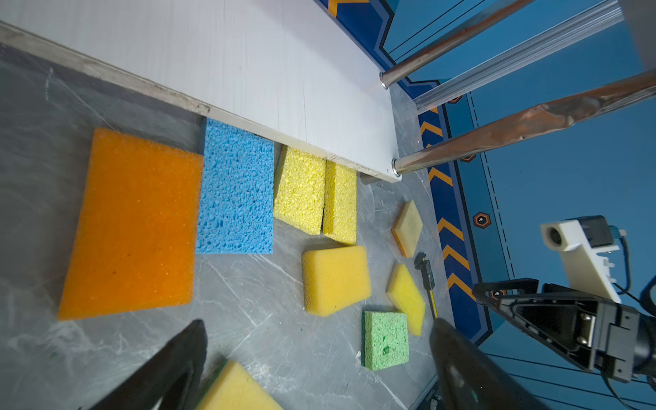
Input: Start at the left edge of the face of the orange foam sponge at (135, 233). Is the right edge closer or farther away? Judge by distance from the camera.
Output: farther away
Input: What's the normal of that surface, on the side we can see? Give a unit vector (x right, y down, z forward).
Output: [0.75, -0.18, -0.64]
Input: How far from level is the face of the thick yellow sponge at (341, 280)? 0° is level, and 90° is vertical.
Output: 2 degrees
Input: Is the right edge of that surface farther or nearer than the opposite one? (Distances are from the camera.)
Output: farther
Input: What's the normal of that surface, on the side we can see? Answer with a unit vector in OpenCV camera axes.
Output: [0.74, -0.23, -0.64]
